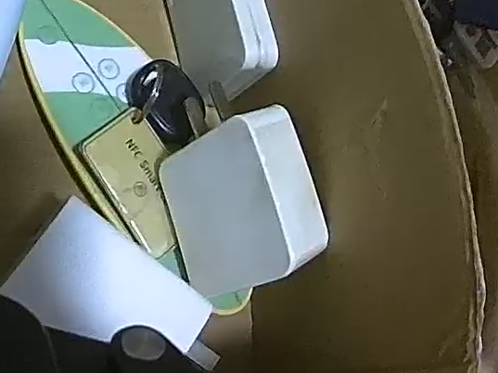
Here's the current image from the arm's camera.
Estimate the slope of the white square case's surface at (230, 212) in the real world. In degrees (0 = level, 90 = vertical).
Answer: 70°
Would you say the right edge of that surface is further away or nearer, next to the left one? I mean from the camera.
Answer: nearer
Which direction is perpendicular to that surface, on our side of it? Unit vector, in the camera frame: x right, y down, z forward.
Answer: [-0.57, 0.25, -0.79]
